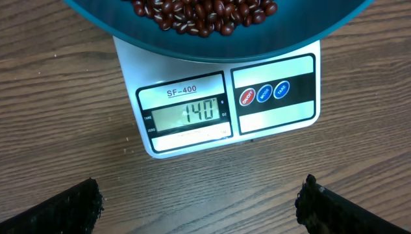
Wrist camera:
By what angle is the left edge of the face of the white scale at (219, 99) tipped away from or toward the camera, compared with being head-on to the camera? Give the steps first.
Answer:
Normal (right, down, forward): [0.10, 0.30, -0.95]
Result: Toward by 10 degrees
